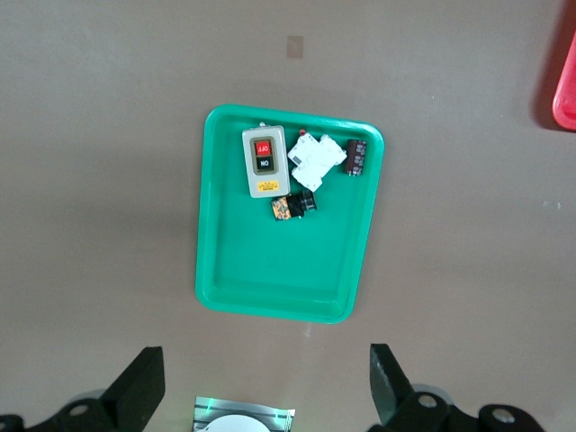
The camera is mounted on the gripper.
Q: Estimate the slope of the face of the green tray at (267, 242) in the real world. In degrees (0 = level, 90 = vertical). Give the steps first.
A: Normal (right, down, forward): (-0.03, 0.28, -0.96)
Up: (-0.02, 0.28, -0.96)
Result: 1 degree.
